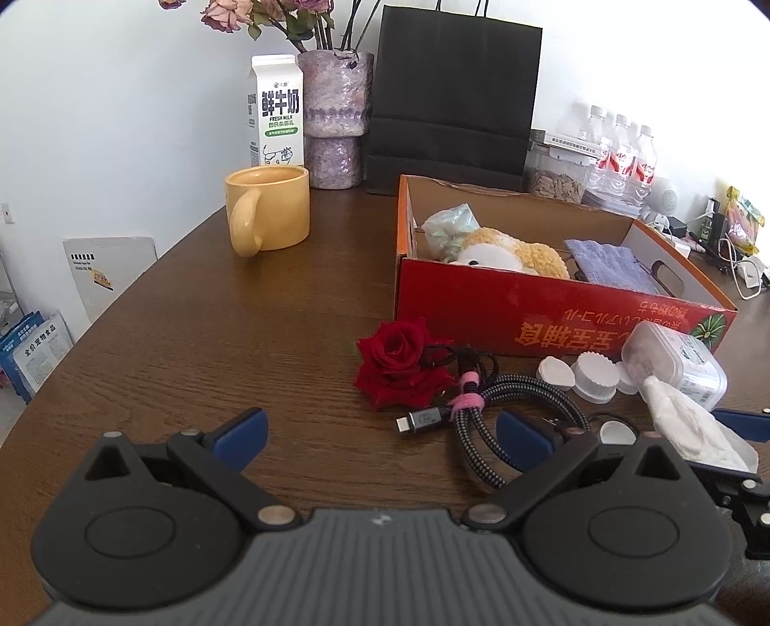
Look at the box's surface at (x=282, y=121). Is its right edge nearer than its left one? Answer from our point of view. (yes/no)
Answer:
no
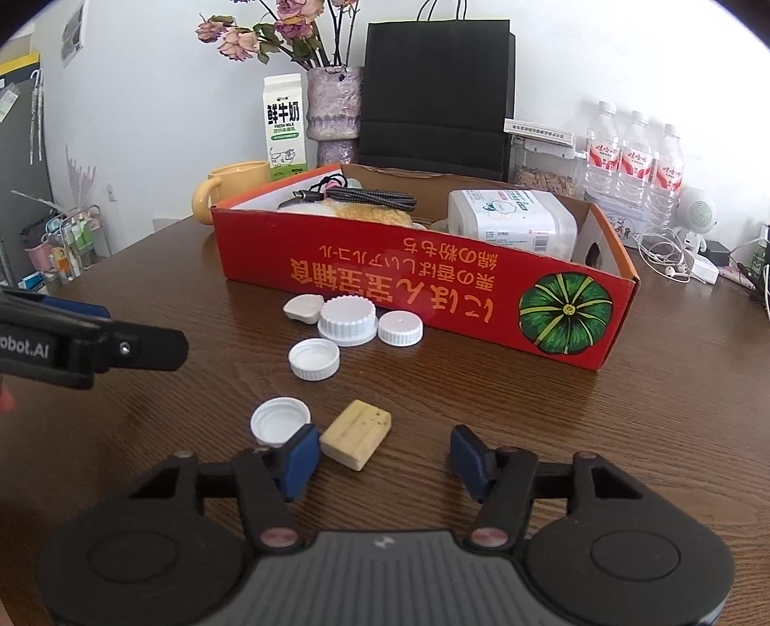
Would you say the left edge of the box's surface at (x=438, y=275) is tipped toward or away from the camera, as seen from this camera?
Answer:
away
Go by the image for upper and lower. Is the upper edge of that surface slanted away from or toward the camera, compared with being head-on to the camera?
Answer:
toward
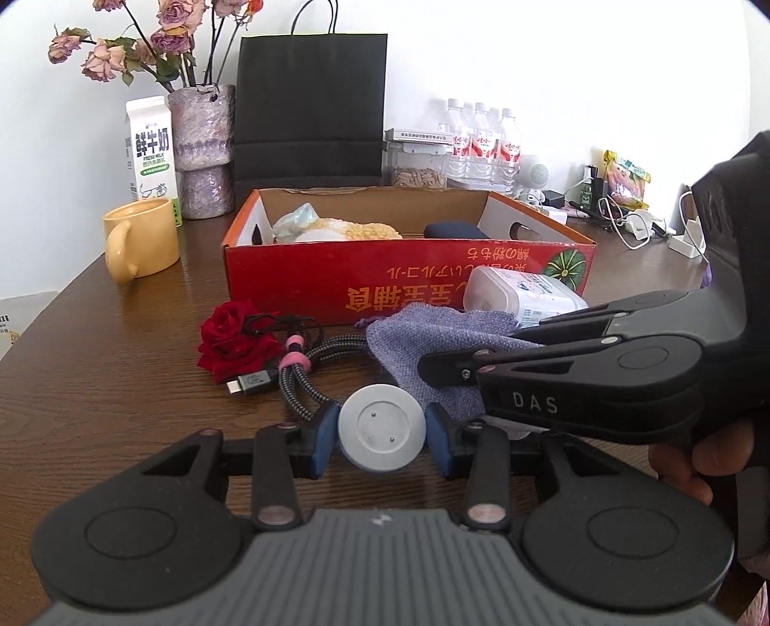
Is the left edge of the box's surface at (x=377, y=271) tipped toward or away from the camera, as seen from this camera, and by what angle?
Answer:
13° toward
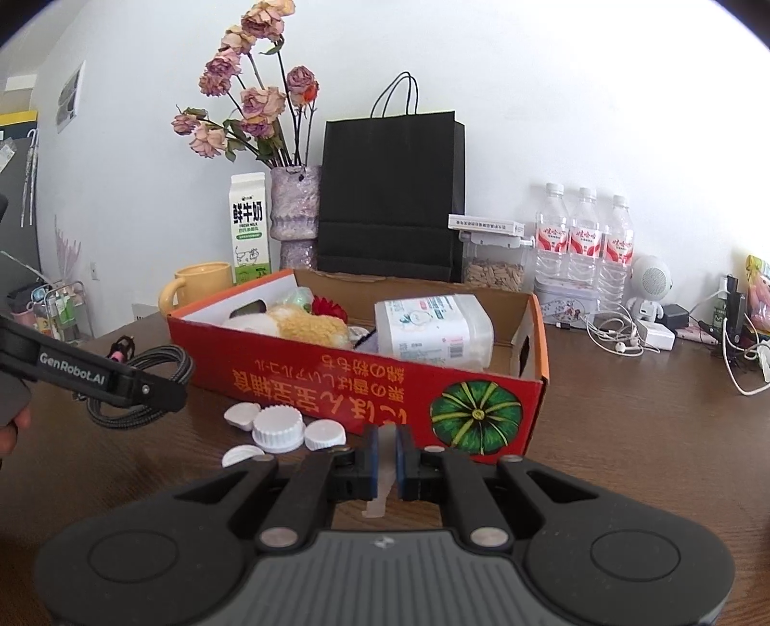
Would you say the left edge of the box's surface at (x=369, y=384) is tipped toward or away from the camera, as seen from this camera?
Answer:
away
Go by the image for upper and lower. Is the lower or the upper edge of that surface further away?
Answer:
lower
